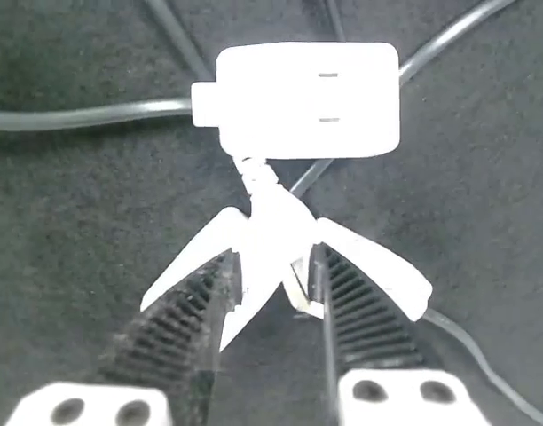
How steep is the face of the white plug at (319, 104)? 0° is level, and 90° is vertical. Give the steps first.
Normal (right, down, forward): [0.14, 0.33, -0.93]
Up: [0.18, 0.39, -0.91]
Result: 4 deg.
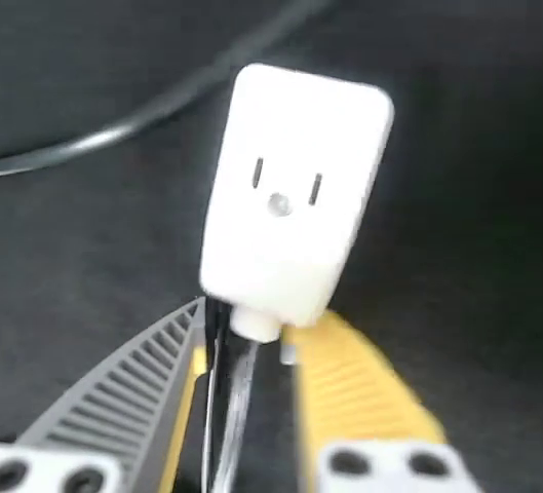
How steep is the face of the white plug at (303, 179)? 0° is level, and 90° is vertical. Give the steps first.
Normal (right, down, forward): [-0.19, 0.31, -0.93]
Up: [-0.21, 0.28, -0.93]
Result: 2 deg.
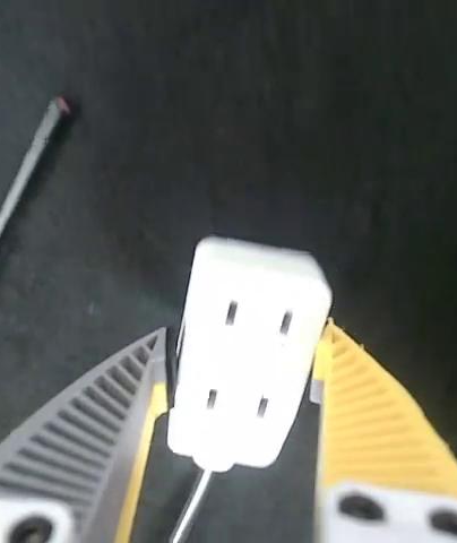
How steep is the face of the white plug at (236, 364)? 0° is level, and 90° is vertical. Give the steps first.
Normal (right, down, forward): [0.01, 0.42, -0.91]
Up: [0.00, 0.33, -0.94]
Result: 6 deg.
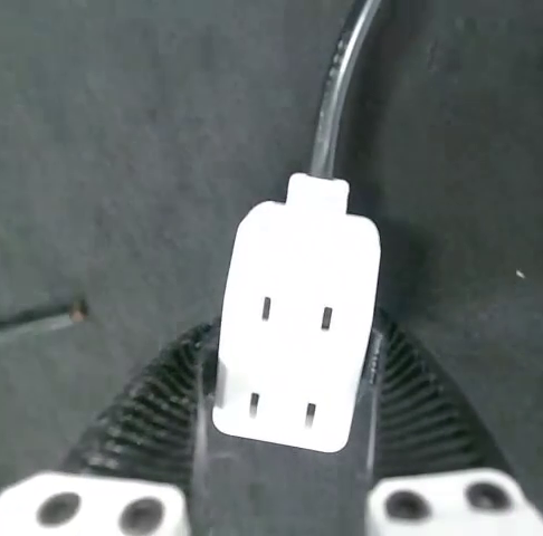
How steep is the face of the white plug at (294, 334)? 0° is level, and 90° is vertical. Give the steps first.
Normal (right, down, forward): [-0.19, 0.23, -0.95]
Up: [-0.14, 0.45, -0.88]
Result: 13 deg.
